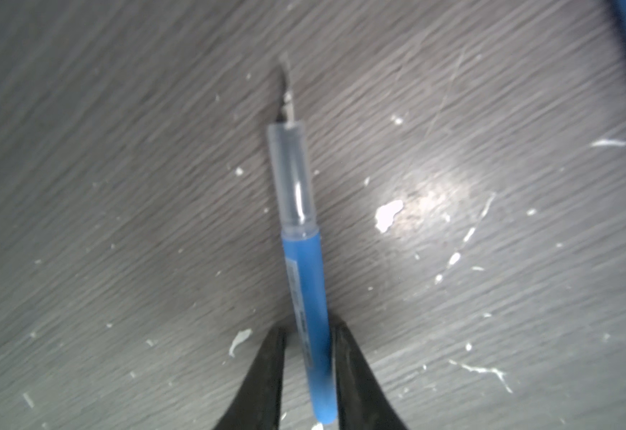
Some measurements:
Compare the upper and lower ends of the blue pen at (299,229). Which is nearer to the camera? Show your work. Ends: upper (277,57); lower (325,424)
Axis, lower to upper (right, down, forward): x=-0.12, y=-0.96, z=-0.26
Result: upper
